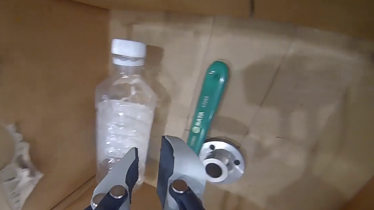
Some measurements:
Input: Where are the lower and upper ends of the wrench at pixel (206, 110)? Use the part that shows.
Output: (192, 153) and (222, 61)
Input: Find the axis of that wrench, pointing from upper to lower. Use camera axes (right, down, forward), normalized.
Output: [-0.24, 0.95, 0.21]
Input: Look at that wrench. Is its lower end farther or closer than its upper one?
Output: Farther
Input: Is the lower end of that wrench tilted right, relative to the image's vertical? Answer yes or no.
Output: No
